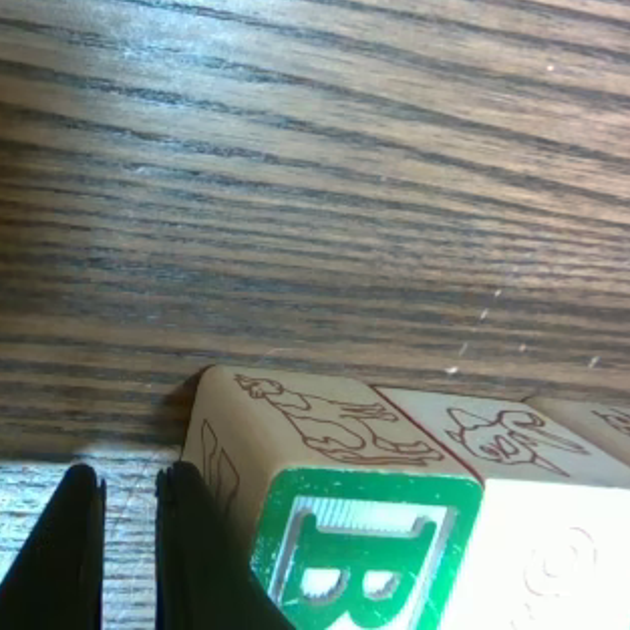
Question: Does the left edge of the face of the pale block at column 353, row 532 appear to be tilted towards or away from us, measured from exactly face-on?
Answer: towards us

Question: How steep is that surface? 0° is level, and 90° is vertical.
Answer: 3°

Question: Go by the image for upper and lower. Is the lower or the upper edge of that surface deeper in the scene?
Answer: the lower edge

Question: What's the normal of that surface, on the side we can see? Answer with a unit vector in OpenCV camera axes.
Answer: x=0.40, y=0.27, z=-0.87

